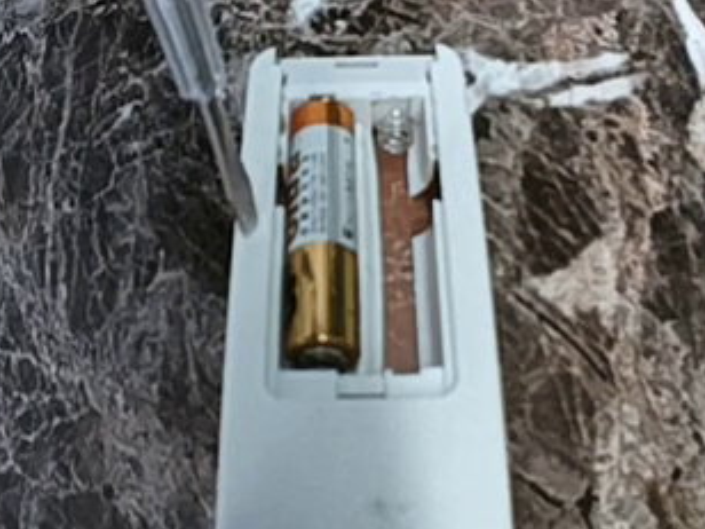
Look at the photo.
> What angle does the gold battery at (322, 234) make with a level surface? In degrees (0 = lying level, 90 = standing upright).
20°
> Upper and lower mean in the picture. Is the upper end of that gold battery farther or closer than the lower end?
farther
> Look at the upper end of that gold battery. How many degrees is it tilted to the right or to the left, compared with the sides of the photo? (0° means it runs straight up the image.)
to the left by 1°
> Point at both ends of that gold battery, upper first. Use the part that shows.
(320, 99) and (325, 370)
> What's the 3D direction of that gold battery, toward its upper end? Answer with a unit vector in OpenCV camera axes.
[-0.04, -0.86, 0.51]
